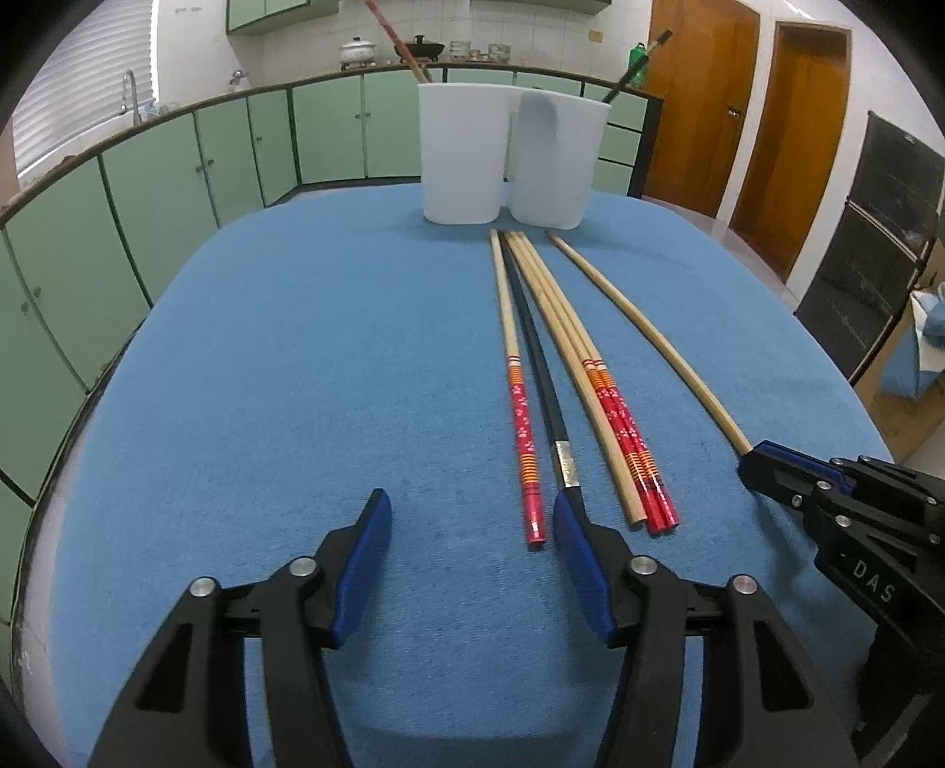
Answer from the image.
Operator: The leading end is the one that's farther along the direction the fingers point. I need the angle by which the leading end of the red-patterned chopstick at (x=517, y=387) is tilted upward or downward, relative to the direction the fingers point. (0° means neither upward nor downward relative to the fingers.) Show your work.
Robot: Ends: upper (x=492, y=230); lower (x=536, y=545)
Axis, lower to upper (right, down, forward): [-0.02, -0.74, 0.67]
Fingers: [-0.01, -0.22, 0.98]
Result: 35° upward
